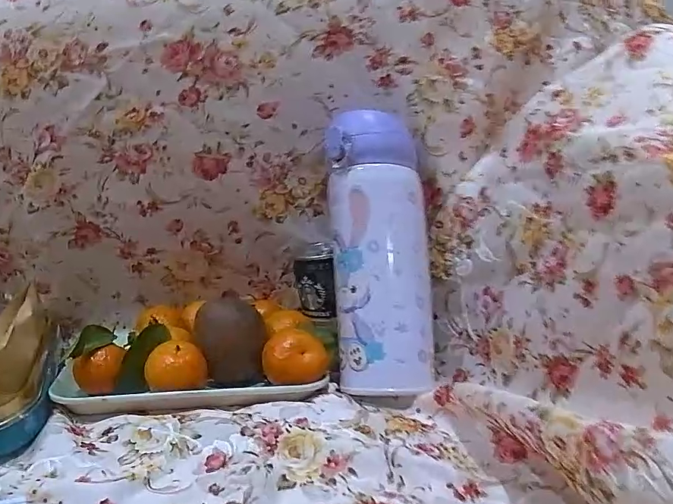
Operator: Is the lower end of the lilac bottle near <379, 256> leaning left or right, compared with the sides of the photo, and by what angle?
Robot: 5° right
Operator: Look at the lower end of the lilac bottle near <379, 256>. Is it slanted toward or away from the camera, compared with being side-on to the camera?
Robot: Toward
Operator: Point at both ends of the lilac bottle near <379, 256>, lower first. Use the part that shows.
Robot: <388, 405> and <361, 109>
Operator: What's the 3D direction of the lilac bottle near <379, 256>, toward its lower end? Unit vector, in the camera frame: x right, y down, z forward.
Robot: (0.07, 0.98, -0.17)
